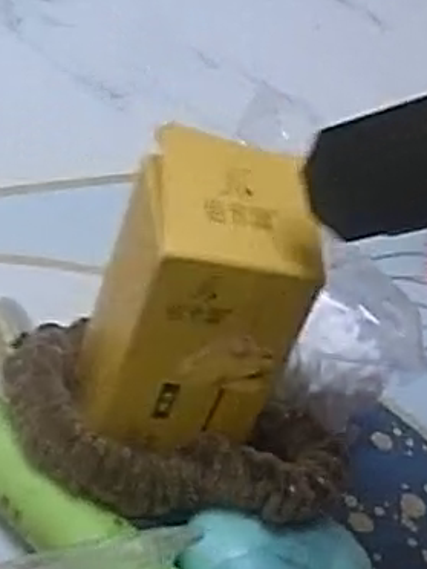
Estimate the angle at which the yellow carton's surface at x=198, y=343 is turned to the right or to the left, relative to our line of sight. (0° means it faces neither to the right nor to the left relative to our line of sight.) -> 11° right
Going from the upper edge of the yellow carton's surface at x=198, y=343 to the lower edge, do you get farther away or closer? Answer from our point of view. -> farther away
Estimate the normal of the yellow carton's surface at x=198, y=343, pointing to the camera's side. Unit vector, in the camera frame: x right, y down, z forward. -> x=0.16, y=0.60, z=-0.79
